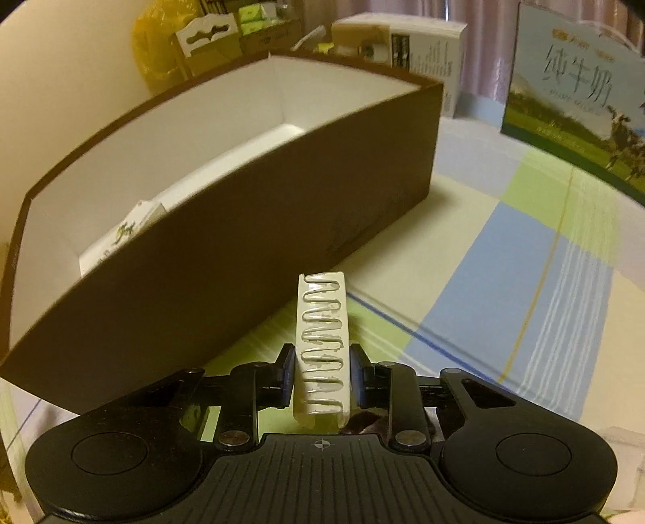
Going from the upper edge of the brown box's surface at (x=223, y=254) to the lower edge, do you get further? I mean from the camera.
yes
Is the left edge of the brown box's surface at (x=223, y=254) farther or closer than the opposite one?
closer
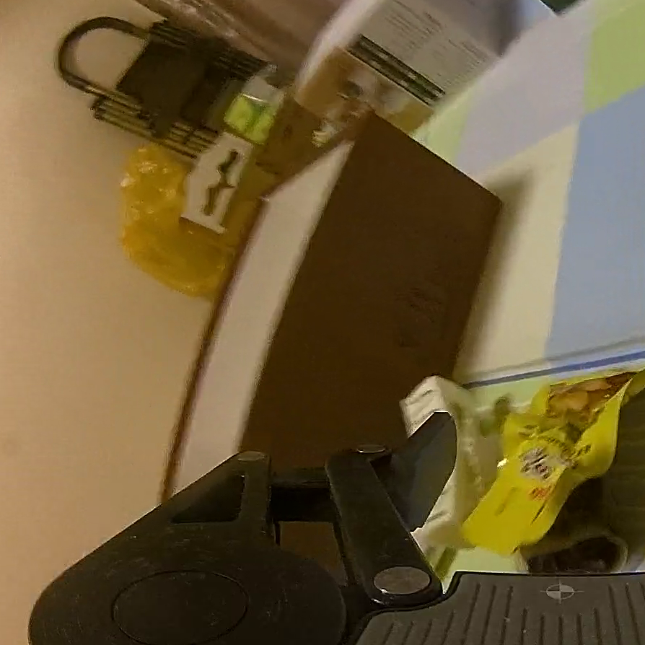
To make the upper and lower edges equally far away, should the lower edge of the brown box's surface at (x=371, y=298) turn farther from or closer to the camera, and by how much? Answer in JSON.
{"turn": "farther", "degrees": 2}
